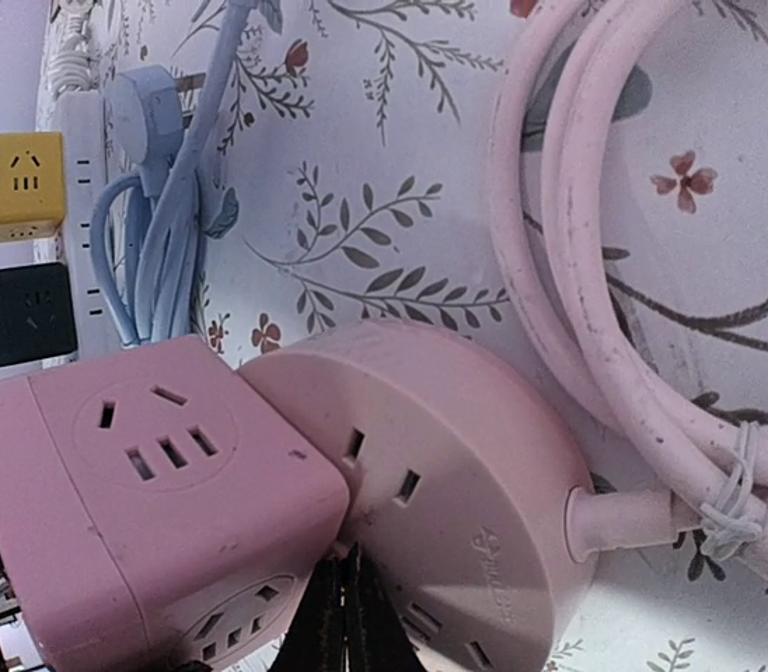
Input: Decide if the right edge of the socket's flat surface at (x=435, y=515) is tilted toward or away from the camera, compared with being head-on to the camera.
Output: toward
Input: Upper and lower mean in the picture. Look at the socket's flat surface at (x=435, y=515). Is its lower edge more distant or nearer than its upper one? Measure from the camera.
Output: more distant
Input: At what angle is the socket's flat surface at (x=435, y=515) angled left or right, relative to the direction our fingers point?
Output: left by 41 degrees
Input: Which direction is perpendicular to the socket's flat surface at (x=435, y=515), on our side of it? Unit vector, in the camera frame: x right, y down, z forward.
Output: x=-0.57, y=0.20, z=-0.80
